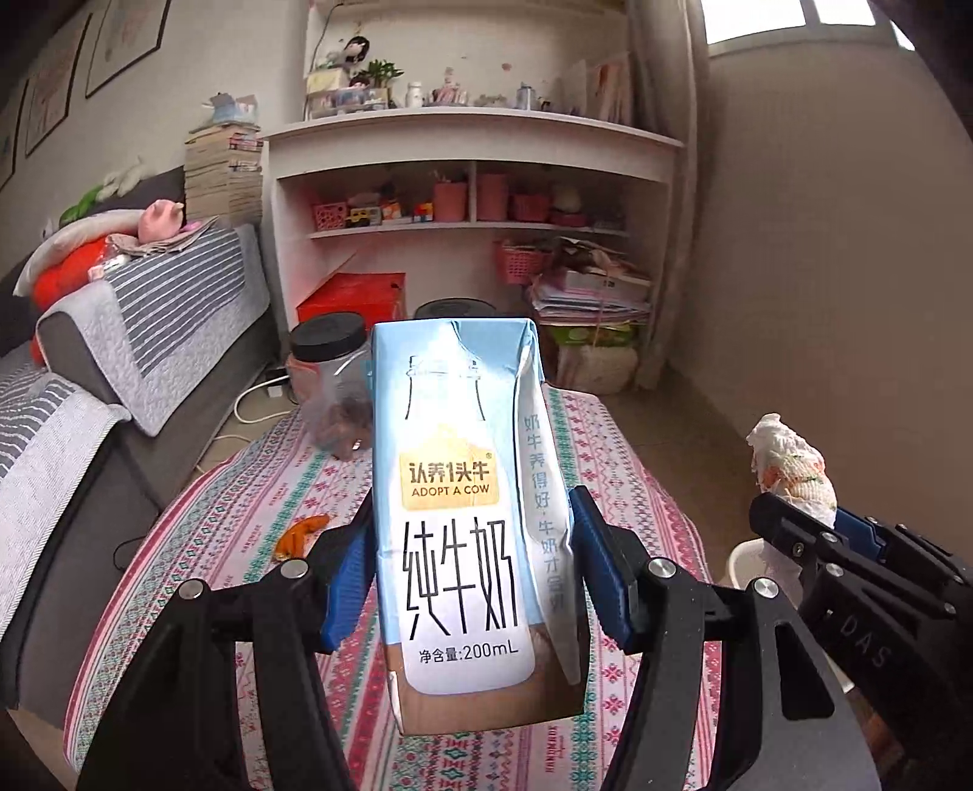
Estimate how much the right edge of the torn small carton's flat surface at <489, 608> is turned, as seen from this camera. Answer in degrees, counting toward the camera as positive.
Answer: -7
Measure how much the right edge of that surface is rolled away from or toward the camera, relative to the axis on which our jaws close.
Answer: 5° away
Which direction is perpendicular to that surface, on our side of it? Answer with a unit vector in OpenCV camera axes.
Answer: [0.12, -0.47, -0.88]
